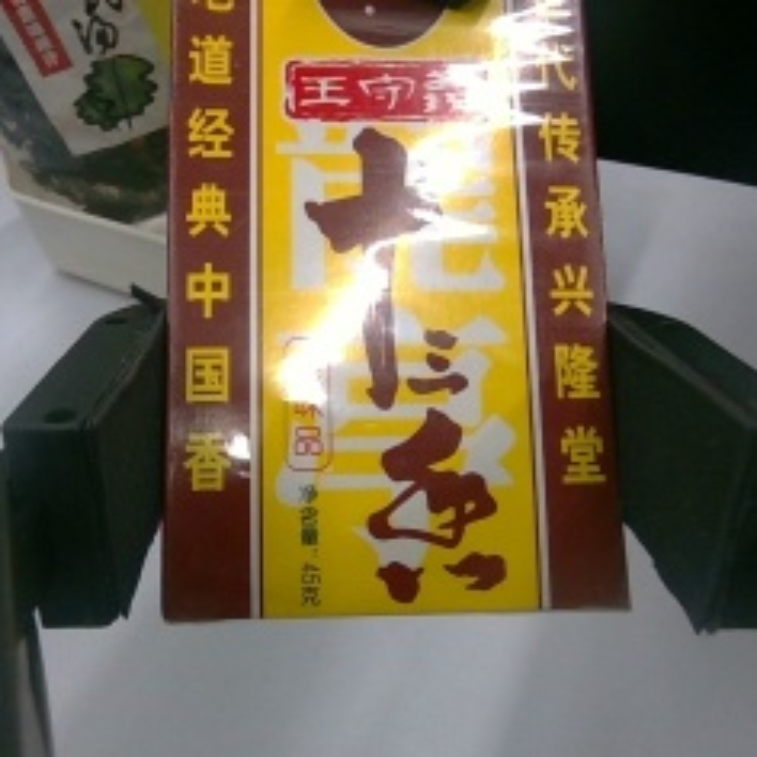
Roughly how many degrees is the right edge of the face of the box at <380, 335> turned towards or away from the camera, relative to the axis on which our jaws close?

3° away

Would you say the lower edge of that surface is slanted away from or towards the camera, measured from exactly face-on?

Towards

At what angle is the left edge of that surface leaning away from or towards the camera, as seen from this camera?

6° towards

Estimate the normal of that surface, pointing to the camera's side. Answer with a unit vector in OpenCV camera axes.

[0.10, -0.18, -0.98]

